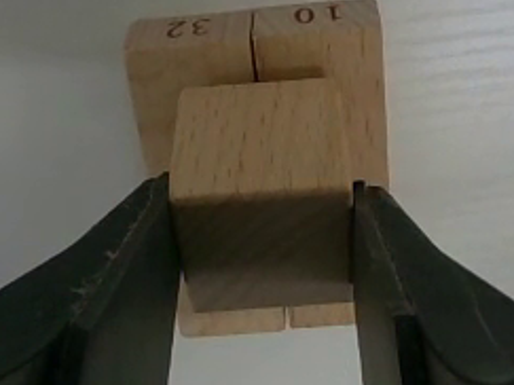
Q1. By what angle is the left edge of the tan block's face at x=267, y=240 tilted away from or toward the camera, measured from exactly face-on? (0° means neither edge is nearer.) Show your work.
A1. Normal (right, down, forward): [-0.02, 0.65, -0.76]
Result: 1 degree away from the camera

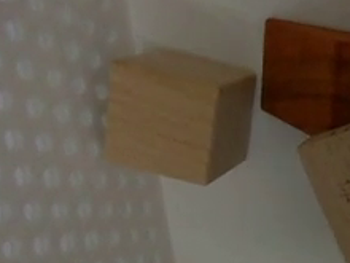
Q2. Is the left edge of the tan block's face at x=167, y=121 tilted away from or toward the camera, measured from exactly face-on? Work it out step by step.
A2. Normal (right, down, forward): [-0.43, 0.17, -0.88]
Result: Away from the camera

